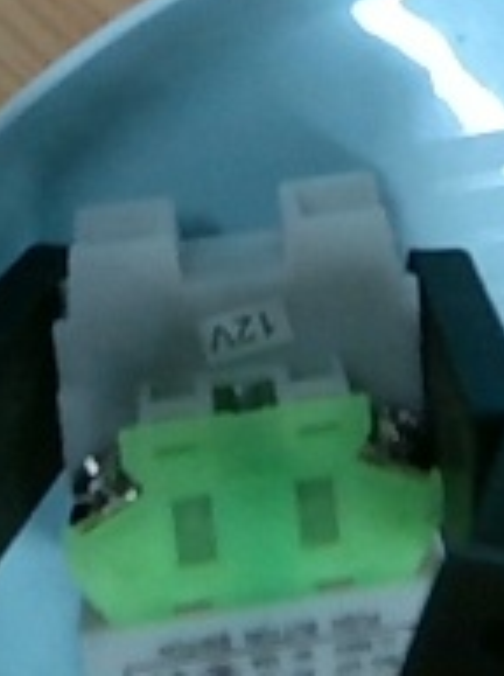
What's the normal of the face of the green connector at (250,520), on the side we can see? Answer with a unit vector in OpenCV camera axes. x=0.12, y=0.42, z=-0.90
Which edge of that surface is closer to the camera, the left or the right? left
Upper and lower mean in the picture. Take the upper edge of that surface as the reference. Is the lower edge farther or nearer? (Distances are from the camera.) farther
